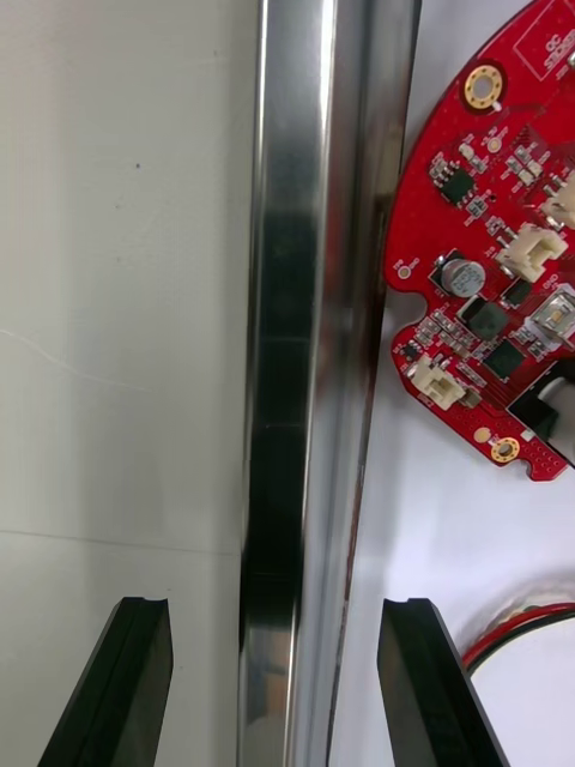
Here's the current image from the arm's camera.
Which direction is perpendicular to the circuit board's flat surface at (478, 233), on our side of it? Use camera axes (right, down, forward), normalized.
x=0.06, y=0.37, z=-0.93
